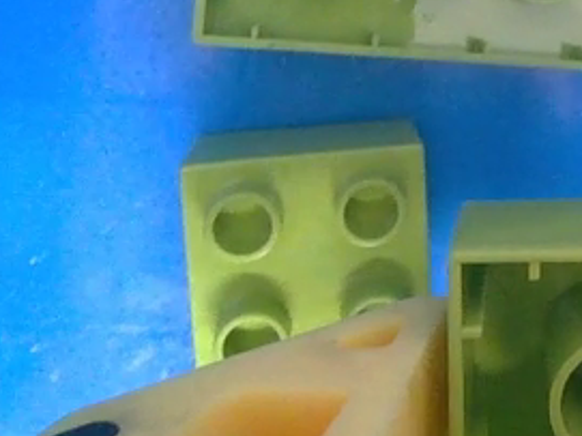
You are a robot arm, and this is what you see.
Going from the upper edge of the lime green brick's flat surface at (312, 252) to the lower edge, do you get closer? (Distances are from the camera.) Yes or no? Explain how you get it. Normal (right, down, forward): (-0.04, 0.26, -0.96)
Result: no
